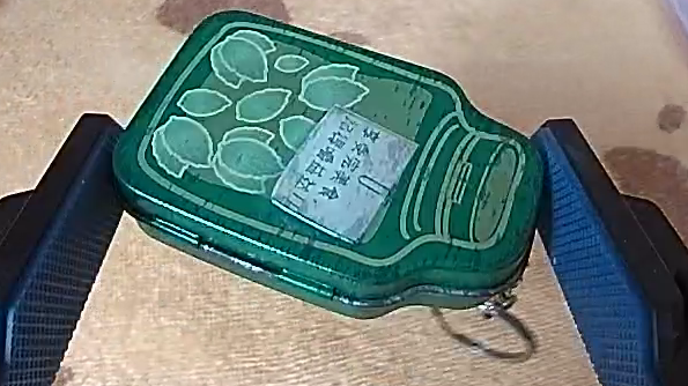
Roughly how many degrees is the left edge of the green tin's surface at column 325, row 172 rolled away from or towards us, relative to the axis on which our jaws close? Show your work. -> Normal (right, down, forward): (0.09, -0.42, -0.91)
Line between the fingertips: (1.00, 0.00, 0.04)
Result: Towards by 3 degrees
